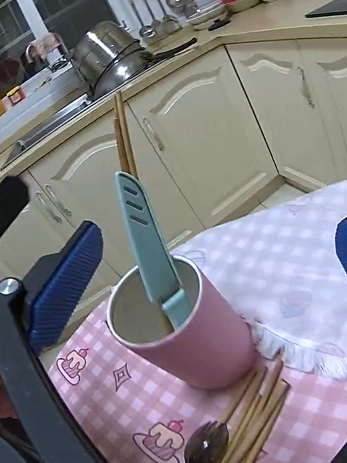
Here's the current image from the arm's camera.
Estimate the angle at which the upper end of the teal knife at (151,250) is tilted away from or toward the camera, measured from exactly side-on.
12 degrees toward.
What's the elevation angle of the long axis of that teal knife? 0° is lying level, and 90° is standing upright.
59 degrees.
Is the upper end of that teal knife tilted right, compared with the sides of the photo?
No.
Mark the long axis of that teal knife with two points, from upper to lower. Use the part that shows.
(123,171) and (183,326)
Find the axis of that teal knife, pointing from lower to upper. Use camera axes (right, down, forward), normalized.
[-0.33, -0.93, -0.17]
